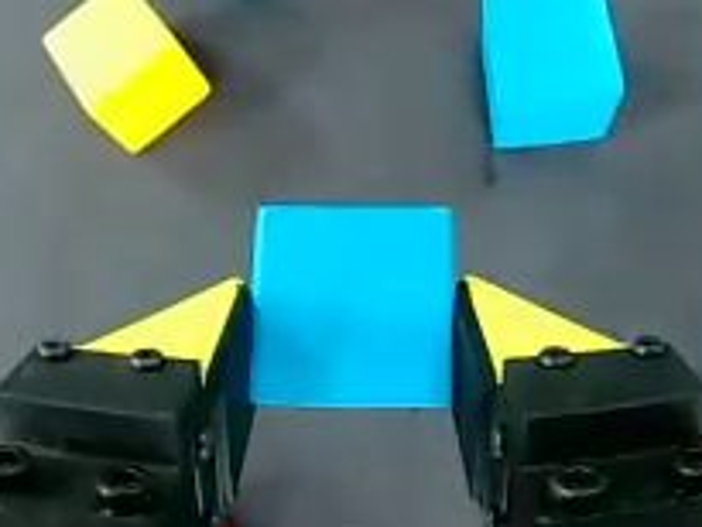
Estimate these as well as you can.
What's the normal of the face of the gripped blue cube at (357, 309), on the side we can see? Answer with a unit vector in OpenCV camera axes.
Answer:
(-0.02, -0.11, -0.99)
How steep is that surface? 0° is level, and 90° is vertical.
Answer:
9°
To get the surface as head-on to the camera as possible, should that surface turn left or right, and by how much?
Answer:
Turn it right by 1°
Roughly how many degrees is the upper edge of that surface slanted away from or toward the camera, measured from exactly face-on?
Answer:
Away from the camera by 2°
